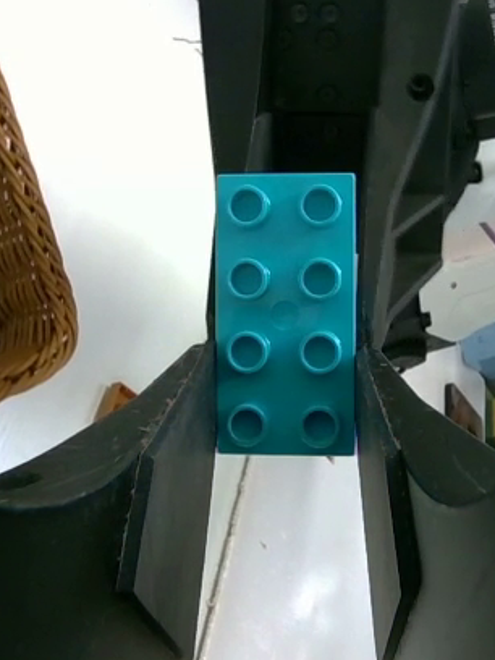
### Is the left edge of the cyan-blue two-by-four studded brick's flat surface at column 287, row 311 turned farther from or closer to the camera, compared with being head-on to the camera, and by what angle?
Farther from the camera by 5°.

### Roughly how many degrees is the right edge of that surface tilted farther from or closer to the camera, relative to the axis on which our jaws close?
Closer to the camera by 3°.

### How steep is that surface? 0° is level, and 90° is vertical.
65°.

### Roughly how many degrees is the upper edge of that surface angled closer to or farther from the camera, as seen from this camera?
0°.

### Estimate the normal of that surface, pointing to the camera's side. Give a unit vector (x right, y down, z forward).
x=-0.15, y=0.03, z=-0.99

